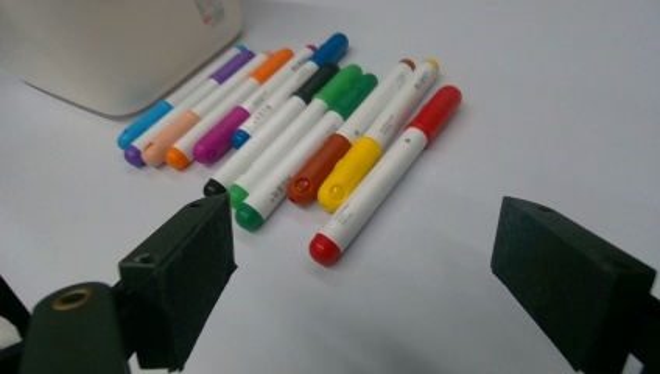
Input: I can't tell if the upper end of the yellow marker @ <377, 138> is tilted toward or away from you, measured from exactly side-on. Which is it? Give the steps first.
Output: Ends: upper <436, 62>; lower <323, 207>
Axis, lower to upper (right, down, forward): (0.54, -0.68, 0.49)
Result: Away from me
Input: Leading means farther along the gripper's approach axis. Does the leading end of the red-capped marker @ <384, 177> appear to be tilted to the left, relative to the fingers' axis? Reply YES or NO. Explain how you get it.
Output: Ends: upper <457, 88>; lower <316, 260>
Axis, lower to upper (right, down, forward): (0.61, -0.67, 0.41)
Fingers: (0.00, -0.31, 0.95)
Result: NO
